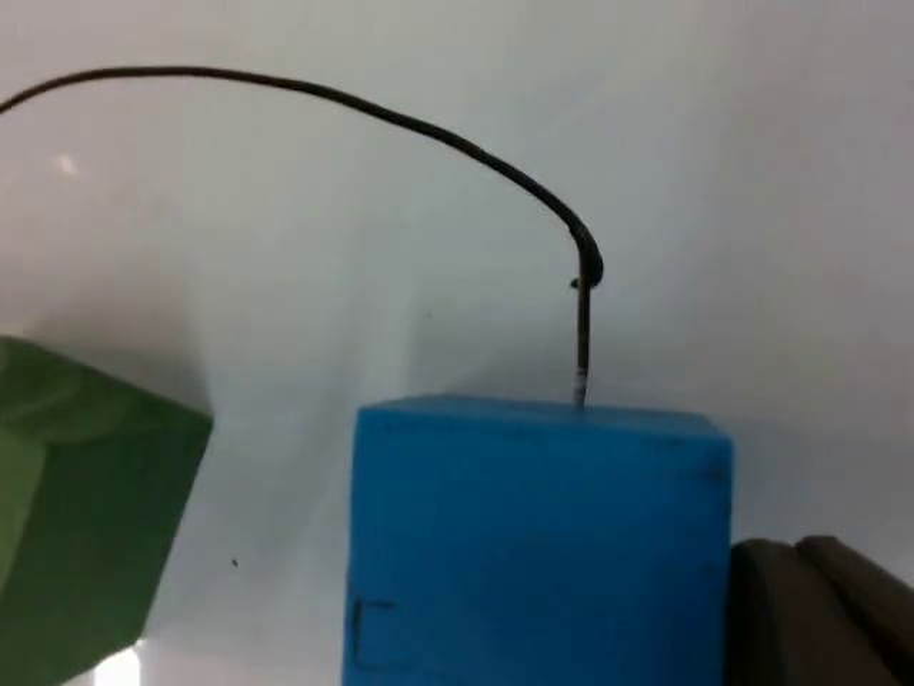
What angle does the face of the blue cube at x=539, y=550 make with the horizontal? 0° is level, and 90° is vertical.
1°.

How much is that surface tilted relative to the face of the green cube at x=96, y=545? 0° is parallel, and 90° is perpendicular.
89°.

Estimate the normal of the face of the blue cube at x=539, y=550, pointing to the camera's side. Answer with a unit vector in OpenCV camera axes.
[-0.18, -0.05, -0.98]

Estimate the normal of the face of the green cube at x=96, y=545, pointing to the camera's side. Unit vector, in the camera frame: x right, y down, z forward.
[0.93, 0.29, -0.21]

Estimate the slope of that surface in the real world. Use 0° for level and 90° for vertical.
88°.

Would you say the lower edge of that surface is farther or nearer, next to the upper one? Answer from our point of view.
Farther.

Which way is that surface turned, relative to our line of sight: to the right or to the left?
To the right.

